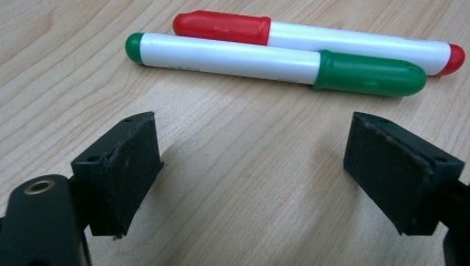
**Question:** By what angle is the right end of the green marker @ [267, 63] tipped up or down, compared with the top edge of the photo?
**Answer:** Down by 7°

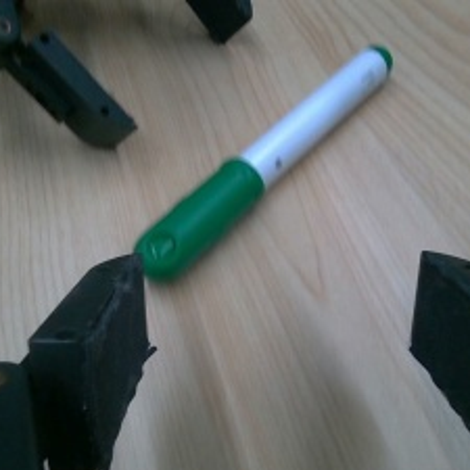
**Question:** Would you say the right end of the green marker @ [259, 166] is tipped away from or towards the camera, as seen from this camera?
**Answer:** Away

